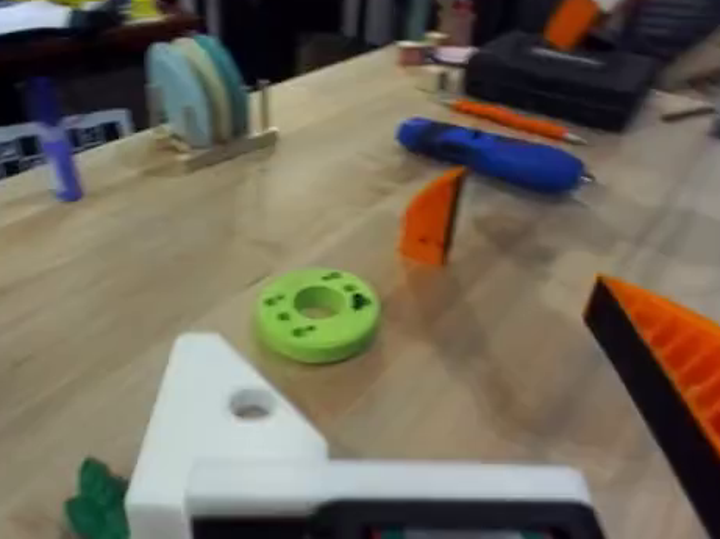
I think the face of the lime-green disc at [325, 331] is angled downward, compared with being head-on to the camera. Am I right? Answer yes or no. no
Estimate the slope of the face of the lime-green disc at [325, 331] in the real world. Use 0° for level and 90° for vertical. 1 deg
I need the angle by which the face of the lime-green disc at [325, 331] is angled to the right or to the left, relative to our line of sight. 0 deg
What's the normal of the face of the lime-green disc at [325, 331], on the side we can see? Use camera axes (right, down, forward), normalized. x=0.04, y=-0.79, z=-0.61
